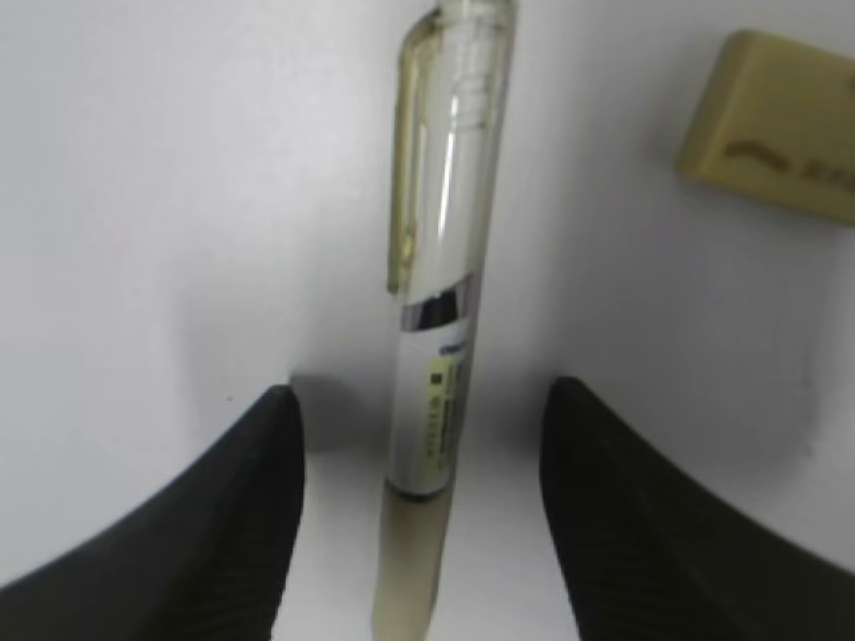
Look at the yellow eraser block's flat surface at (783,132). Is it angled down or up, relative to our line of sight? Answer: down
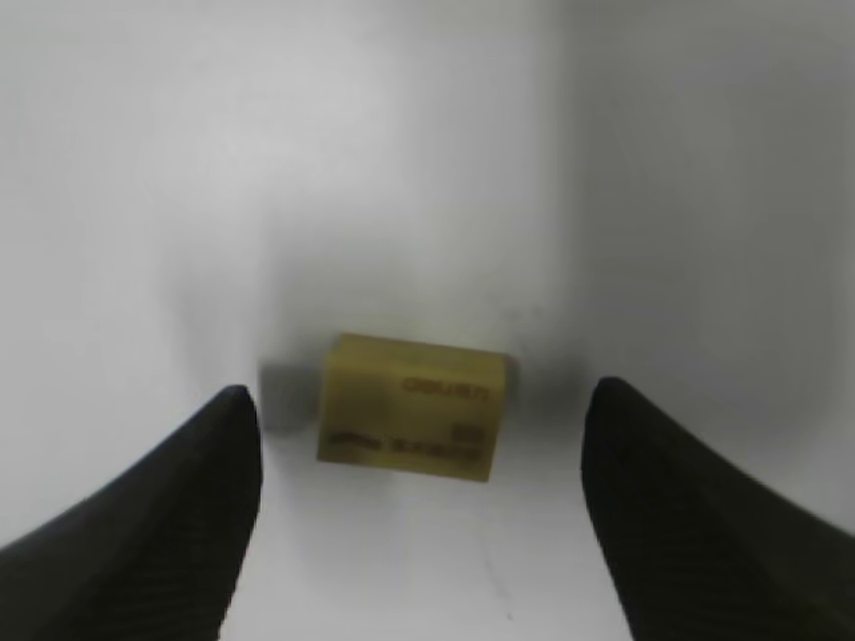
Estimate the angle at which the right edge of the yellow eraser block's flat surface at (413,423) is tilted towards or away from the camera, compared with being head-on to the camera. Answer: towards the camera by 5 deg
